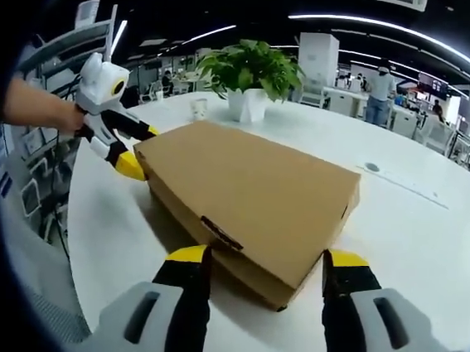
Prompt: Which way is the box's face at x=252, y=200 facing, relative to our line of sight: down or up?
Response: Up.

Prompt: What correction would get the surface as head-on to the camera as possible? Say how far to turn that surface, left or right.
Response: Turn it right by 3 deg.

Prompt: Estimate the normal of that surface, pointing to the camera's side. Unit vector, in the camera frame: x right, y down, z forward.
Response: (-0.09, -0.82, -0.57)

